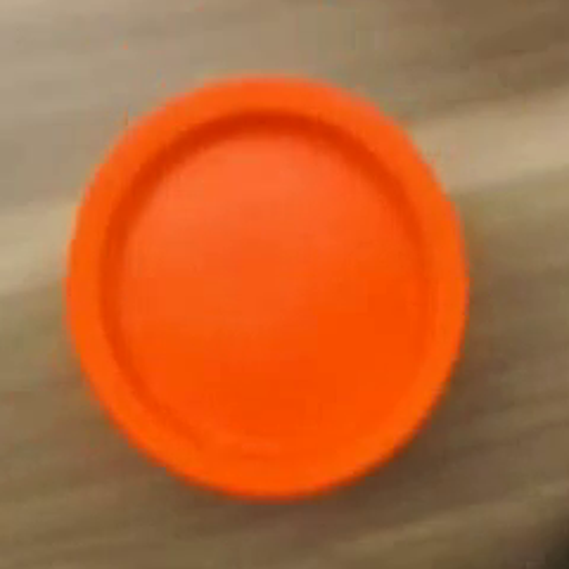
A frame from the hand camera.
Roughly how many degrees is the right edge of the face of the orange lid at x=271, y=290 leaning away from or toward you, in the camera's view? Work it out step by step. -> Normal (right, down, forward): x=-0.01, y=0.00, z=-1.00
Result: 1° toward
